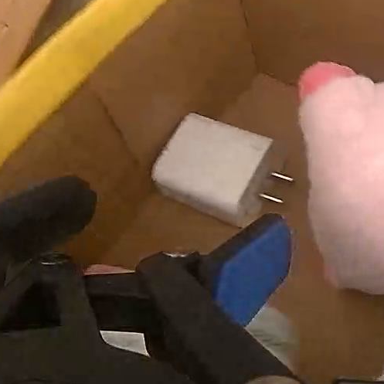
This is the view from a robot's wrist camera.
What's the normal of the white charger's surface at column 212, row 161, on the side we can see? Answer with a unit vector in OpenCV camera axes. [-0.34, -0.42, -0.84]
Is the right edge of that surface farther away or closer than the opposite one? closer
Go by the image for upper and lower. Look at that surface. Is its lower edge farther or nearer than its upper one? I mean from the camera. nearer
